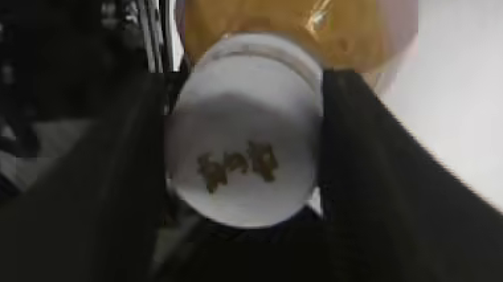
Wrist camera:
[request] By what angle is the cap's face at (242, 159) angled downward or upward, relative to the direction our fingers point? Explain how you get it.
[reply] Normal (right, down, forward): [-0.15, 0.38, -0.91]
Fingers: [-0.03, -0.61, 0.79]
Result: 15 degrees upward.
